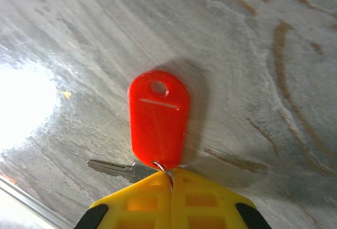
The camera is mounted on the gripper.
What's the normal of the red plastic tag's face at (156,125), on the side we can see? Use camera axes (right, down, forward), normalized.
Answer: [-0.29, 0.54, -0.79]
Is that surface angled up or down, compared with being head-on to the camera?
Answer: down
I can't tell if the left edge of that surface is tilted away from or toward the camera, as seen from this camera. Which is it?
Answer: away
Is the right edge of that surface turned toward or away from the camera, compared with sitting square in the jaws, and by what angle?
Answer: toward by 17 degrees
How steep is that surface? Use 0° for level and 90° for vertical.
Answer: 5 degrees
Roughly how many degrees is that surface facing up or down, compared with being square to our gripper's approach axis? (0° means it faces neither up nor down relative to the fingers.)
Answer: down by 6 degrees
